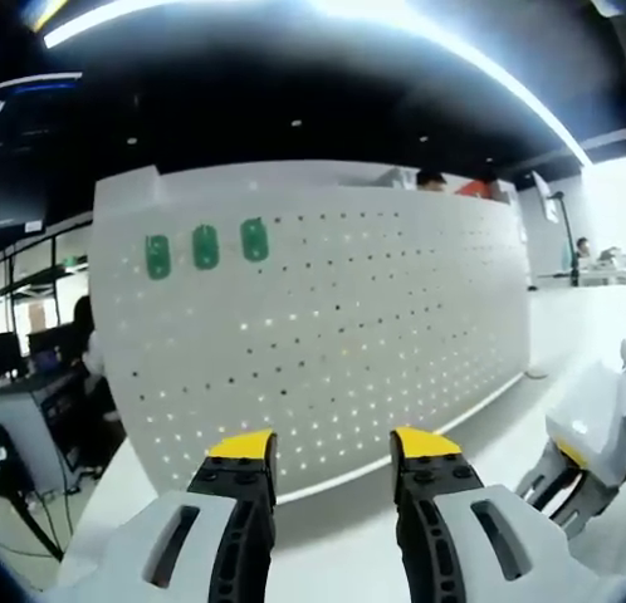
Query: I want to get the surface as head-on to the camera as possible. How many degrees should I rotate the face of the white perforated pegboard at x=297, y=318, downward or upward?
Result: turn it up by 3°
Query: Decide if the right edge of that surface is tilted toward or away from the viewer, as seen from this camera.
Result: away
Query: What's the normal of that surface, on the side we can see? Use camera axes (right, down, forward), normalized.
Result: x=0.31, y=0.00, z=-0.95
